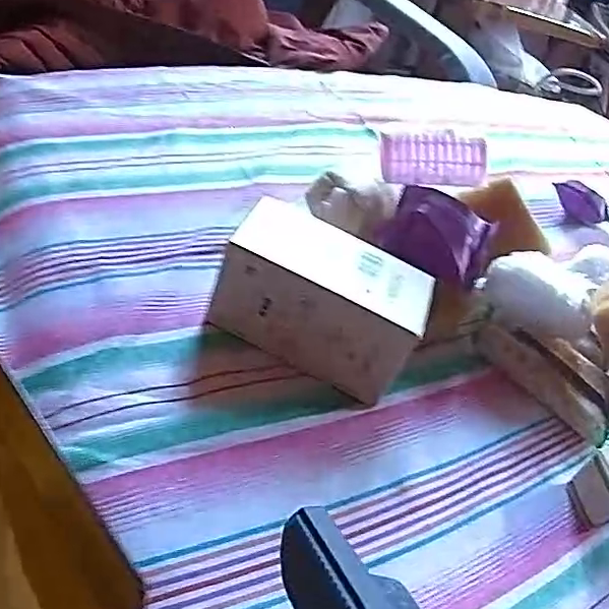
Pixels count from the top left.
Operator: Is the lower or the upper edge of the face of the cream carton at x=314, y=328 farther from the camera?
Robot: the lower edge
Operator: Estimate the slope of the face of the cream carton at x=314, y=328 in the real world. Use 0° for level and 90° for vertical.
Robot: 85°
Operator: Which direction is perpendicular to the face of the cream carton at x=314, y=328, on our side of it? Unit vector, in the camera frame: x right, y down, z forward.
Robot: x=-0.28, y=0.52, z=-0.80
